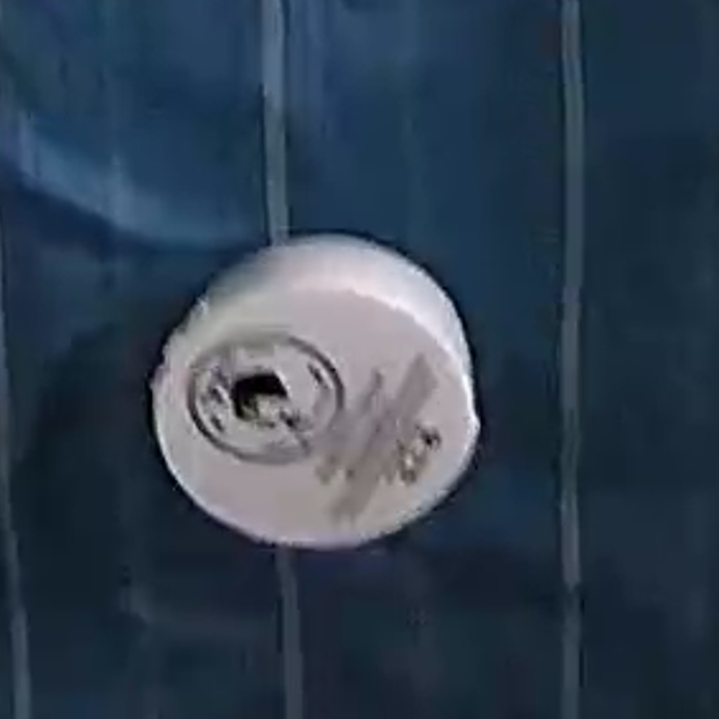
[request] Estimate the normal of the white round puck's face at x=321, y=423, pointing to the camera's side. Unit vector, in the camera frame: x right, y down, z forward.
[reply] x=-0.06, y=0.35, z=-0.93
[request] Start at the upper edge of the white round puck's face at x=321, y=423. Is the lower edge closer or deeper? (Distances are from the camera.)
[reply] deeper
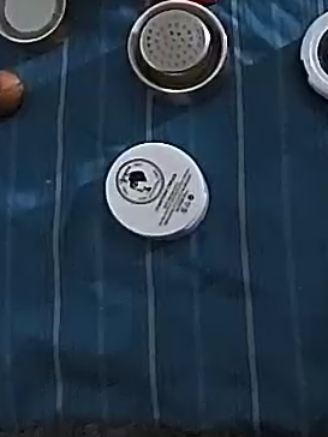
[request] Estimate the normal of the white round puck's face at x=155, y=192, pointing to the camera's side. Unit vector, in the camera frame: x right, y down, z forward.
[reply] x=-0.16, y=-0.11, z=-0.98
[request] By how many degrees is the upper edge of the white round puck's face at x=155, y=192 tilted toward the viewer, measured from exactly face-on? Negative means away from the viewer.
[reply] -8
